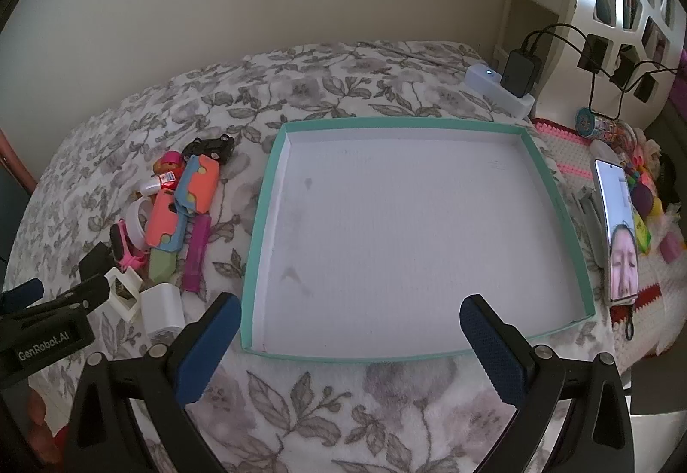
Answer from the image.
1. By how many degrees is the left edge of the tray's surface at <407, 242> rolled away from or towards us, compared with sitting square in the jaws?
Away from us by 4°.
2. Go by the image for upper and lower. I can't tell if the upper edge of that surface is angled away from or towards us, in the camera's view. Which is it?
Away from us.
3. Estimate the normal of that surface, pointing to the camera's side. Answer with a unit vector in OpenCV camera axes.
[-0.08, -0.45, -0.89]
